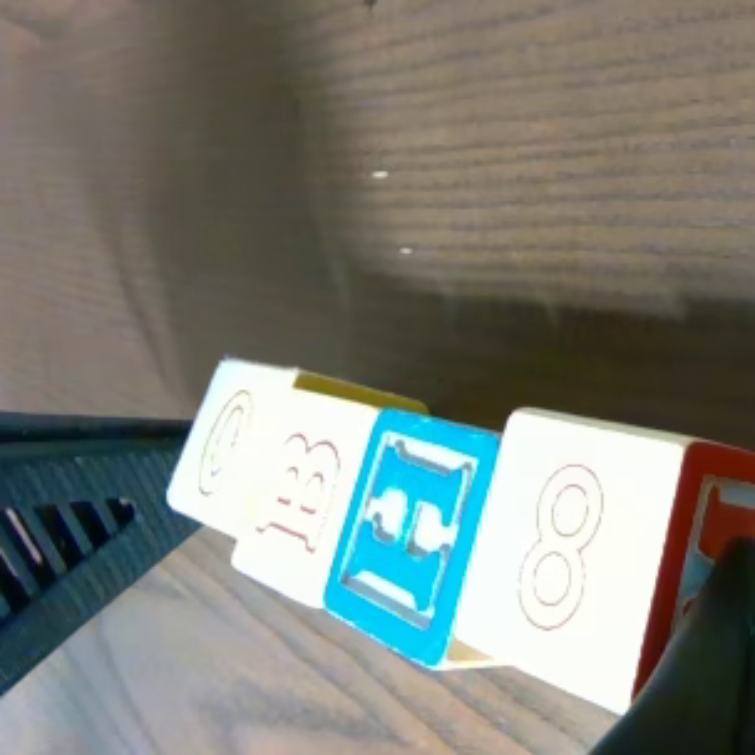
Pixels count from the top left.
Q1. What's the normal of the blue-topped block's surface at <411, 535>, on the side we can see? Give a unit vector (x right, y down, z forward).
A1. x=-0.80, y=-0.22, z=-0.56

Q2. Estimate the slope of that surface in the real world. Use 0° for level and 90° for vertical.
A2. 21°.

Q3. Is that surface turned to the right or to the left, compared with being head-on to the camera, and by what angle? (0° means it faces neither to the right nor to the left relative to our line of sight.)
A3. 52° left.

